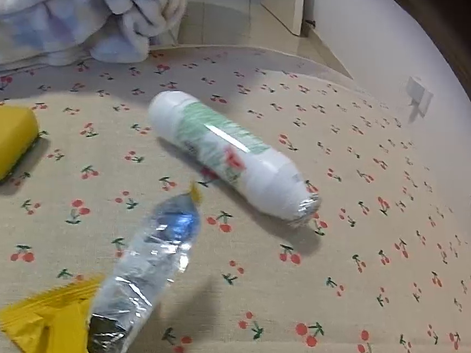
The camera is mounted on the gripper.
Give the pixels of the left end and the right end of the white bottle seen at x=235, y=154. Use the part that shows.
x=152, y=99 and x=308, y=221
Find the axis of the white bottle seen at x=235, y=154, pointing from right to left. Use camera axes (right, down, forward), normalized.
[-0.73, -0.59, 0.34]
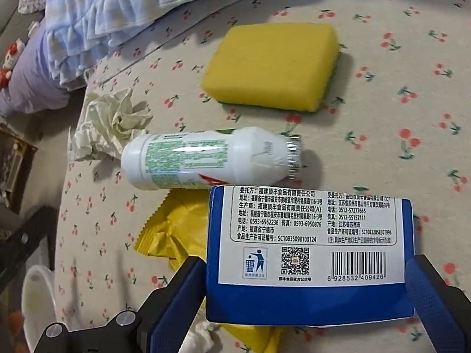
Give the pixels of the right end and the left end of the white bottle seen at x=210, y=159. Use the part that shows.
x=300, y=157 and x=121, y=164
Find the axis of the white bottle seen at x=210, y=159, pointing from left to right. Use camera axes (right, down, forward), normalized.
[0.95, -0.02, -0.30]
